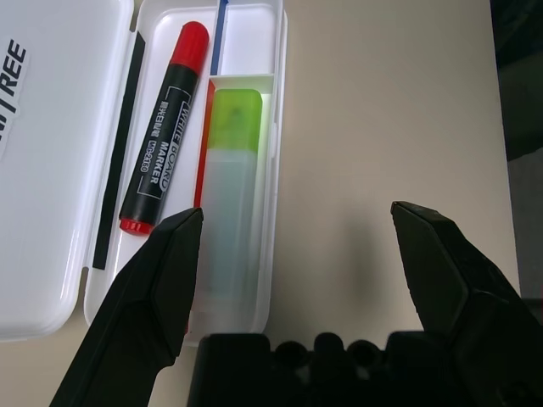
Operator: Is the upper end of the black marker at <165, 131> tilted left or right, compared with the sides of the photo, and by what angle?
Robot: 18 degrees right
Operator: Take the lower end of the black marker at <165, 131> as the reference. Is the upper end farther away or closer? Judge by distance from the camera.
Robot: Farther away
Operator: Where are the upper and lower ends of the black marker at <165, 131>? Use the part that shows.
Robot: <200, 24> and <132, 233>
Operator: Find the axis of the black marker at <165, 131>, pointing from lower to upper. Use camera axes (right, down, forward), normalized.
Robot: x=0.21, y=-0.95, z=0.25
